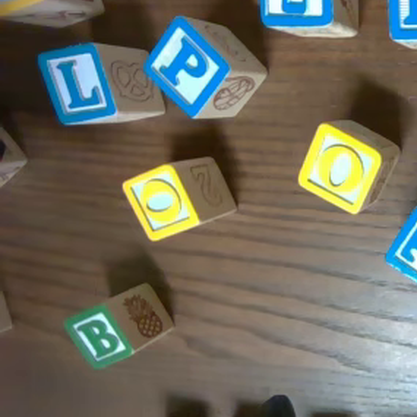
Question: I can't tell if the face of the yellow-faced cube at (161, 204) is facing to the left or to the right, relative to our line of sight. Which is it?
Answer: Left.

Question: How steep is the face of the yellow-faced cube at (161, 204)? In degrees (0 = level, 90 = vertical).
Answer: 0 degrees.

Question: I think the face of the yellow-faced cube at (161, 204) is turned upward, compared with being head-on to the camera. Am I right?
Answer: No.

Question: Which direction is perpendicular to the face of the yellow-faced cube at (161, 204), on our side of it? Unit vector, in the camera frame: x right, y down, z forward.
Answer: x=-0.57, y=0.22, z=-0.79

